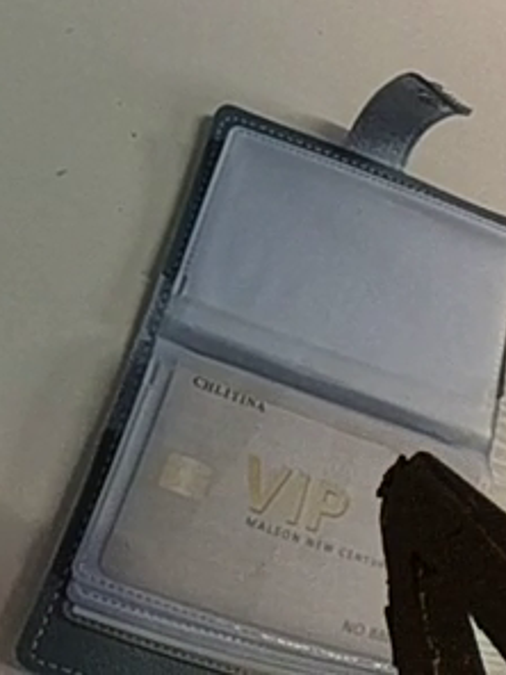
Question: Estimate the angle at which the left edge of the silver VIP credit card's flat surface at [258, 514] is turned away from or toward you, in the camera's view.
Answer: toward me by 23°

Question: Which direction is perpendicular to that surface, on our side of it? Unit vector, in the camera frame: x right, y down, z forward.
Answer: (0.37, -0.28, -0.88)

